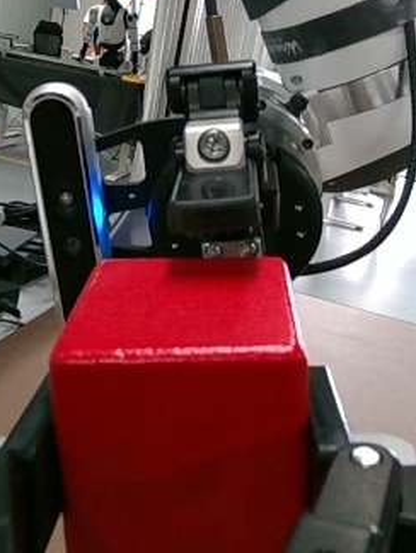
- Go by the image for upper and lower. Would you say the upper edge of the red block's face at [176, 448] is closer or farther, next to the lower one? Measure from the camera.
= Closer.
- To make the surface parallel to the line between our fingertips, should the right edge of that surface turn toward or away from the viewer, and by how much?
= 0 degrees.
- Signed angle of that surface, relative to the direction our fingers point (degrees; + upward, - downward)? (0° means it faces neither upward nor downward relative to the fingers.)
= -4
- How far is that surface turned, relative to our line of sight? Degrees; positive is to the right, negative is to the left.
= -5
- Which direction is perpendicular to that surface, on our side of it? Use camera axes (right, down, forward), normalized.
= [-0.03, 0.34, -0.94]
